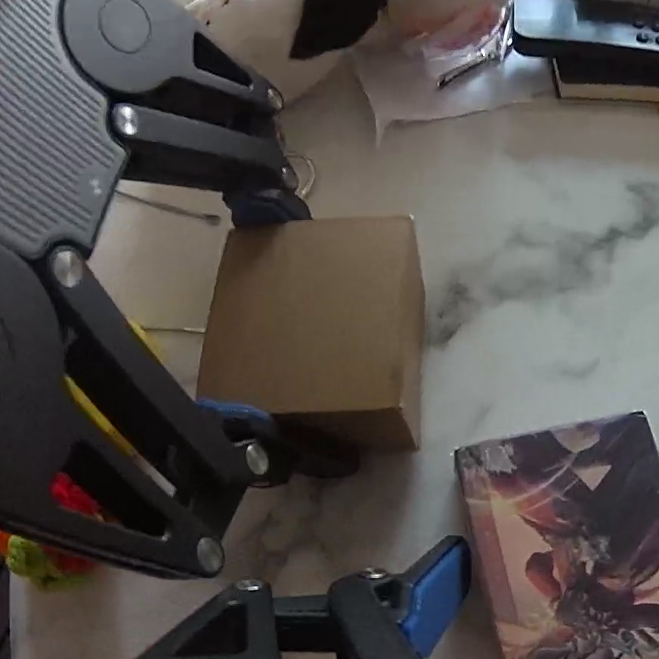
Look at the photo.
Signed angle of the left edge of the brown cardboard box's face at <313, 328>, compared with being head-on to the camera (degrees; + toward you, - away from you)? -18
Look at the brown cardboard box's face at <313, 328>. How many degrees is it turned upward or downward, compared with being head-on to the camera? 27° up
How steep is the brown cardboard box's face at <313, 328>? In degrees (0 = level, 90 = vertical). 1°
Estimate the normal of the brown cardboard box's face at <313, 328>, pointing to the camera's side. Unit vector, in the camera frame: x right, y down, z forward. (-0.25, -0.44, -0.86)
